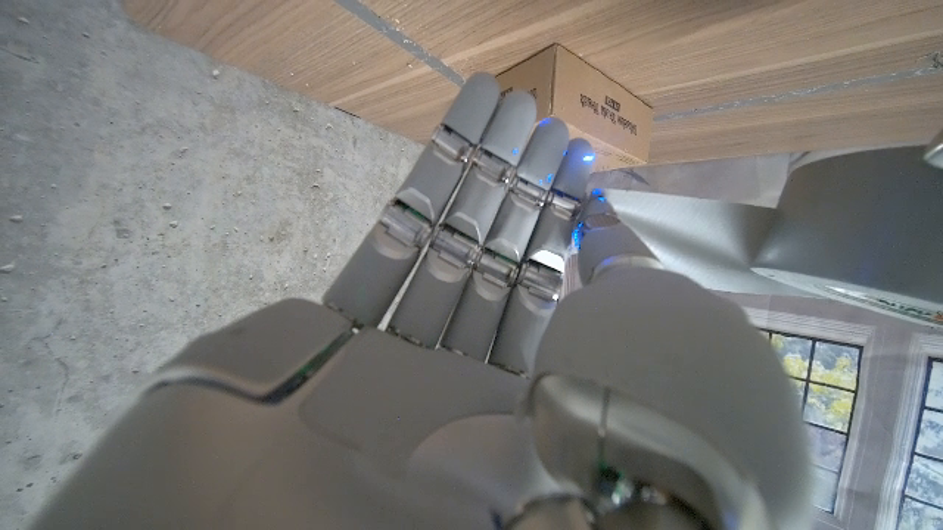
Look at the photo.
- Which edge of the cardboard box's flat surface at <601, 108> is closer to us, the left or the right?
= left
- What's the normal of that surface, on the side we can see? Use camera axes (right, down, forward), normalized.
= [0.59, 0.08, -0.81]
